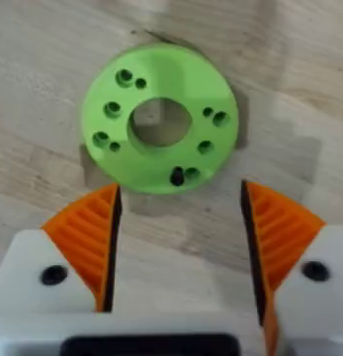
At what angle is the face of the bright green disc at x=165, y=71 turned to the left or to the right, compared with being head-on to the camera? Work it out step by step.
Normal (right, down, forward): (0.02, 0.48, -0.88)
Result: Right by 1 degree
